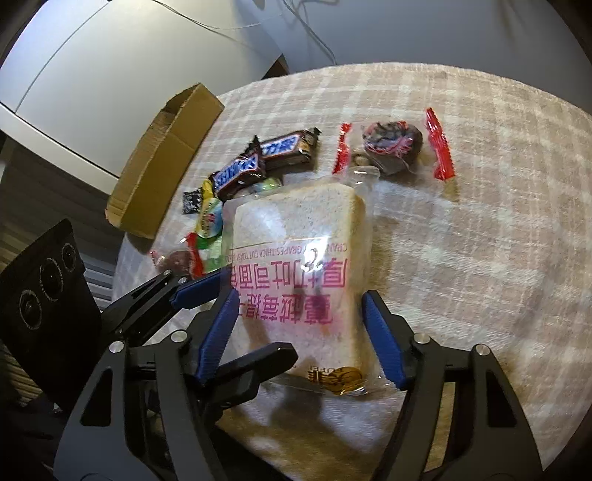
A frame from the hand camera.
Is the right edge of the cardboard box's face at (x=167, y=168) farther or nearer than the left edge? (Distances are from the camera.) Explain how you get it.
Normal (right, down, forward): x=0.84, y=0.25, z=-0.48
Result: farther

